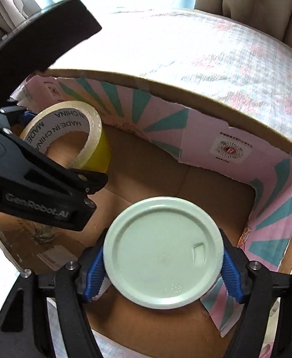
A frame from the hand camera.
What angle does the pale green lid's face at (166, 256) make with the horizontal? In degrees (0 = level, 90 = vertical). 8 degrees
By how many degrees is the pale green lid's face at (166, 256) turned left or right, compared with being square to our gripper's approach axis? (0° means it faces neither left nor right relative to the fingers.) 1 degree right
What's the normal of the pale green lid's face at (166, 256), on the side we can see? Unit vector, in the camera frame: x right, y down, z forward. [-0.07, -0.16, -0.98]
